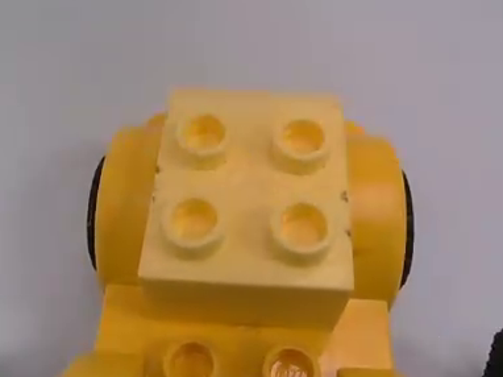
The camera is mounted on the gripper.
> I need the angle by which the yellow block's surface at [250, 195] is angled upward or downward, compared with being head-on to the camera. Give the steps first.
Normal (right, down, forward): (0.03, -0.48, -0.88)
Result: Up by 28°.
